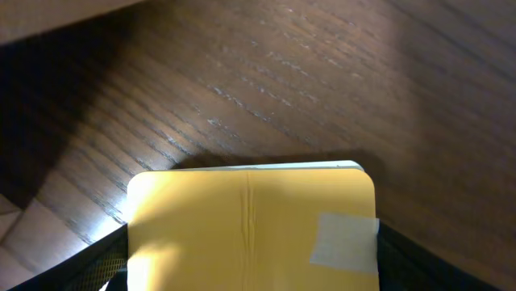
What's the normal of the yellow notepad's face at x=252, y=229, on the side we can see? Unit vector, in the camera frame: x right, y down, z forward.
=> x=-0.02, y=-0.12, z=-0.99
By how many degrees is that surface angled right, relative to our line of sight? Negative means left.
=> -2
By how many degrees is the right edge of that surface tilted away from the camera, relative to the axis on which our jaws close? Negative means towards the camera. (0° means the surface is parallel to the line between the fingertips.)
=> -1
